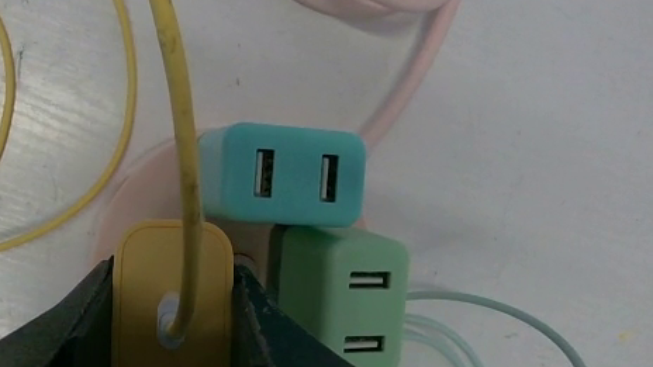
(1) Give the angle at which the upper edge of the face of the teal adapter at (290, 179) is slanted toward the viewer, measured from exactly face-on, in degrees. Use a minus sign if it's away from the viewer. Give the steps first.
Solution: Normal (right, down, forward): x=0.40, y=0.04, z=-0.92
Result: 2
